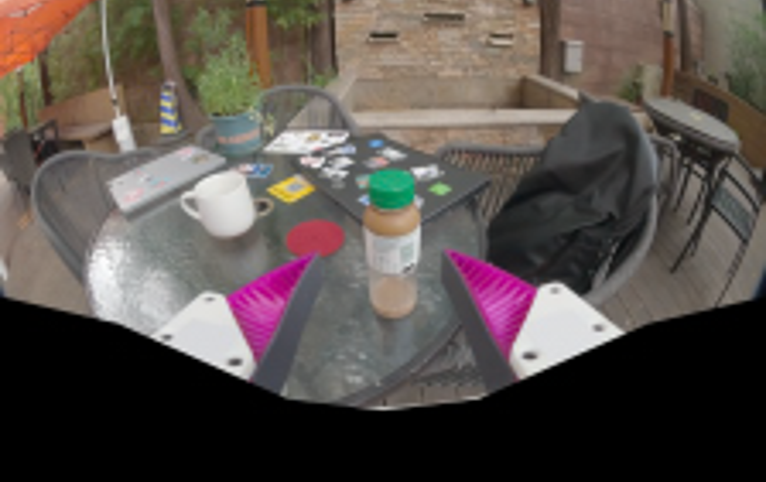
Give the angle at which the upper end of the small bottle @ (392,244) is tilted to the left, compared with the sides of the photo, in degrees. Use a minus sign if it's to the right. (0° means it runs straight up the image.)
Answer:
1
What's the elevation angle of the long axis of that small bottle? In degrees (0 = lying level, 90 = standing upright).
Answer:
86°
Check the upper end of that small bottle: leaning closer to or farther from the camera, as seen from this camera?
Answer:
closer to the camera
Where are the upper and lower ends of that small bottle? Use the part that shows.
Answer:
(391,172) and (393,316)
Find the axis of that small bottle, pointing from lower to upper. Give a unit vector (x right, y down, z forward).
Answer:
(-0.03, -0.81, -0.59)
